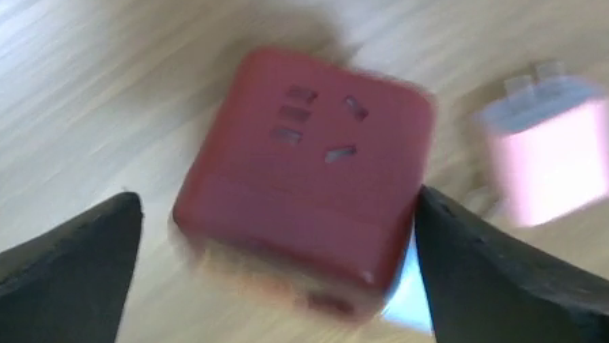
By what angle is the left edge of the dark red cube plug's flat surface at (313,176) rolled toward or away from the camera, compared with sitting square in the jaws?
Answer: Toward by 2 degrees
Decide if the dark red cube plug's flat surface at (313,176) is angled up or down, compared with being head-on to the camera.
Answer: Up
